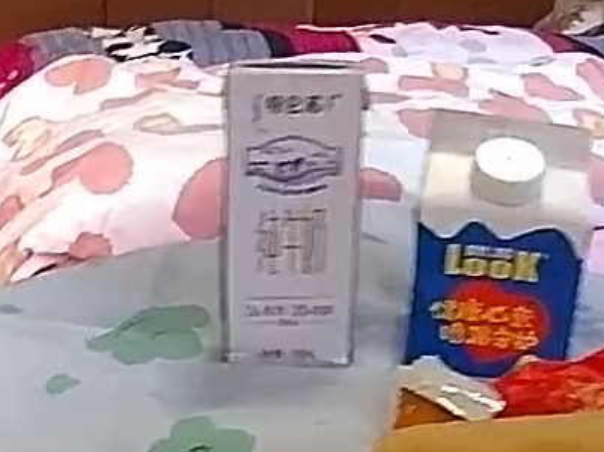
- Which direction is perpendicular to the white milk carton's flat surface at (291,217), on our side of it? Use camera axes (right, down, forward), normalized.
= [-0.03, 0.26, -0.97]
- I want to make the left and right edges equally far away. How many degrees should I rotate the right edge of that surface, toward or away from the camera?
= Turn it away from the camera by 2°
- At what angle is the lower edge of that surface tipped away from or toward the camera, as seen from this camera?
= Away by 14°
